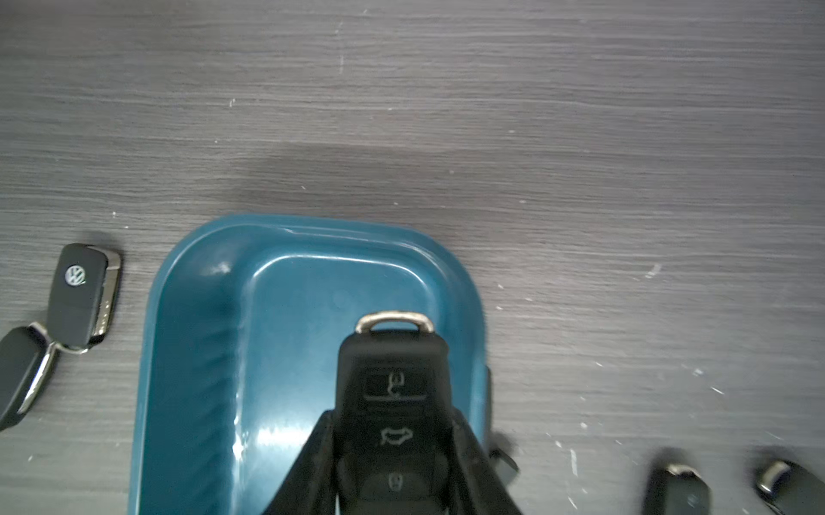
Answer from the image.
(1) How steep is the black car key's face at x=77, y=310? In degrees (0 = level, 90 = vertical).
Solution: 3°
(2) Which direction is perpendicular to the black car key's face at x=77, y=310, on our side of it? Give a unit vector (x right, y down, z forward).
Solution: (-0.01, 0.05, -1.00)
